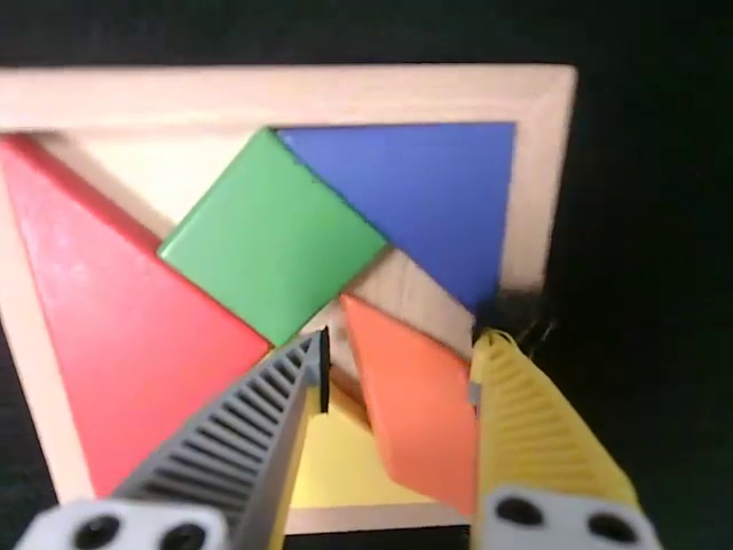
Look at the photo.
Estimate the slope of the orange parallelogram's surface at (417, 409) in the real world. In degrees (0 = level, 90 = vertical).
1 degree

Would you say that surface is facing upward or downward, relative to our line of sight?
Downward

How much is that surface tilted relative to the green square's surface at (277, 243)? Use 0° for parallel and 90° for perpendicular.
2 degrees

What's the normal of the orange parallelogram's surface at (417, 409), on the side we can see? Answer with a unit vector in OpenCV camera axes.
(0.05, 0.38, -0.92)

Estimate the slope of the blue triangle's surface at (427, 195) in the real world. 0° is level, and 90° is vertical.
1 degree

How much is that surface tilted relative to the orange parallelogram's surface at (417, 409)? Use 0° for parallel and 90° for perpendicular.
2 degrees

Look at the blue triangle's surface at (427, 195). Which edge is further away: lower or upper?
The lower edge

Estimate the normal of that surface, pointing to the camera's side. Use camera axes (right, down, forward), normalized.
(0.06, 0.41, -0.91)

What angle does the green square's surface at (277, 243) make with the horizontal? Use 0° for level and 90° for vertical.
1 degree

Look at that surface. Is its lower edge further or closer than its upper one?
Further

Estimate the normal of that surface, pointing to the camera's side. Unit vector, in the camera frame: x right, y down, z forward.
(0.08, 0.41, -0.91)

